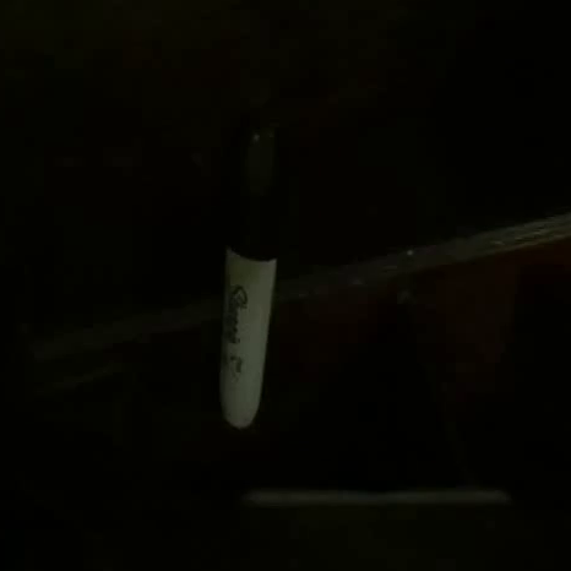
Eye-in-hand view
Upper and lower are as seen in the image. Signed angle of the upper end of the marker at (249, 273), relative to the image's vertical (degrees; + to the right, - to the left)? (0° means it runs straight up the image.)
3
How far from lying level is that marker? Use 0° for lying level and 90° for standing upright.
11°
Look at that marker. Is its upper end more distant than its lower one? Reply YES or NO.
NO
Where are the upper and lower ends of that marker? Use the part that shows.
(257, 123) and (240, 428)
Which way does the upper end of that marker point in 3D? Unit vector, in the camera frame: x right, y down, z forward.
x=0.07, y=-0.85, z=-0.53
